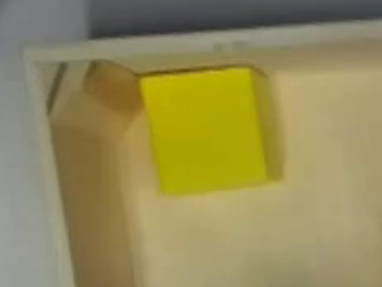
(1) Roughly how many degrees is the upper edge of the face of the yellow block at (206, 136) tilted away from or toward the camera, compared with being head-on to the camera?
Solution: 0°
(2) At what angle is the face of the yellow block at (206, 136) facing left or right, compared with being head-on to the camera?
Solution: 8° left
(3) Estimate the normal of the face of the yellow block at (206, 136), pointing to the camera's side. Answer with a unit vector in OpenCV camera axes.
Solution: (-0.14, 0.01, -0.99)
